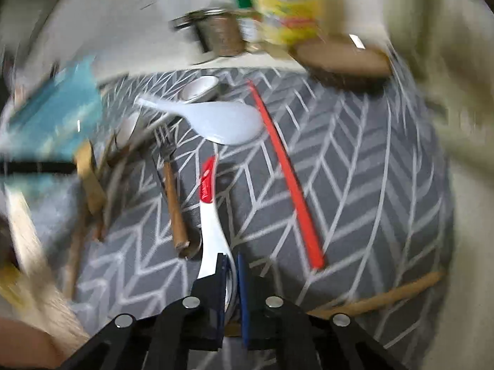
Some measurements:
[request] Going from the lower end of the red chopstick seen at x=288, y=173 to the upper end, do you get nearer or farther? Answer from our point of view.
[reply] Farther.
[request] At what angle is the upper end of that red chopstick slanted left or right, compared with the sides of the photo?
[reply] 20° left.
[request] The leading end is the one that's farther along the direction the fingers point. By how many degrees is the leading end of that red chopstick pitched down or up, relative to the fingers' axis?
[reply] 42° up.
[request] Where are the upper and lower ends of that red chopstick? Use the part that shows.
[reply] x=249, y=80 and x=319, y=270
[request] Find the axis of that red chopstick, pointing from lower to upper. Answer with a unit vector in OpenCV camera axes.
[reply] (-0.16, -0.78, 0.61)
